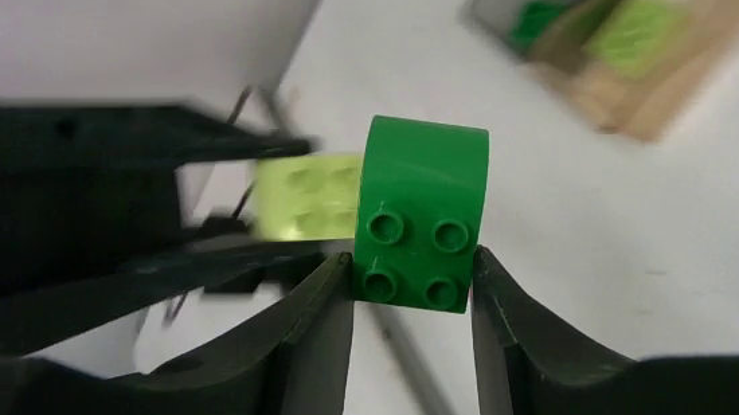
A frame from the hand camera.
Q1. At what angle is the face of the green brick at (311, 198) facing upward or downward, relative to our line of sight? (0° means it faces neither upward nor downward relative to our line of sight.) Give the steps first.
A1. Normal (right, down, forward): [-0.09, 0.20, -0.97]
Result: 11° downward

